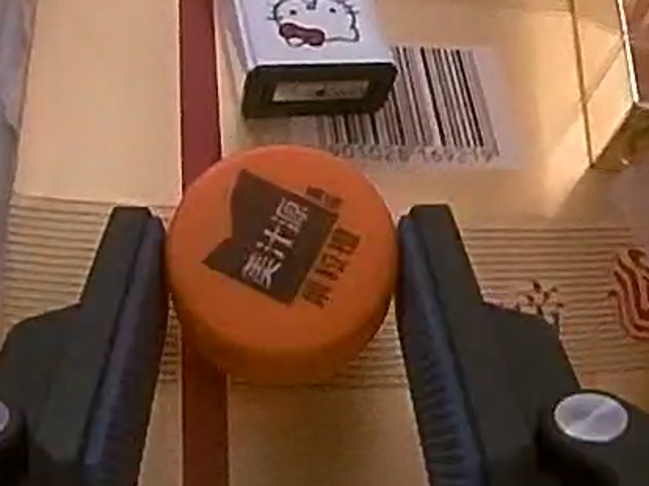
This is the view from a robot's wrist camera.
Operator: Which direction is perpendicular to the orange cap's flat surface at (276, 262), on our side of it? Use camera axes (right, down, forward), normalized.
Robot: (0.08, -0.34, -0.94)
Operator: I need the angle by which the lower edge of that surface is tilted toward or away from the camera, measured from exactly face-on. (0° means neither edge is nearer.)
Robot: 18° toward.
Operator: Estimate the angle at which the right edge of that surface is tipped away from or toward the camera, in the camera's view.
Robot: 2° away.
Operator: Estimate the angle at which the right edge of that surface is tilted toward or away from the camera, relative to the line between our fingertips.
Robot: 2° away.
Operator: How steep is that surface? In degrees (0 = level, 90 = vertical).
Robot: 12°.
